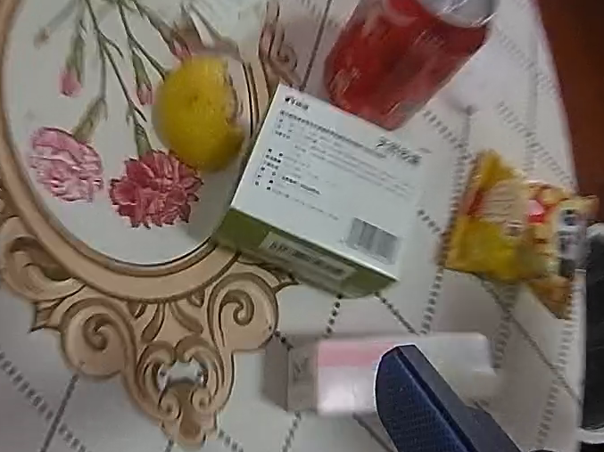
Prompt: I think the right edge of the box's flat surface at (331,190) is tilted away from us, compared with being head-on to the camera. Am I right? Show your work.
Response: Normal (right, down, forward): x=0.30, y=-0.27, z=-0.92
Result: yes

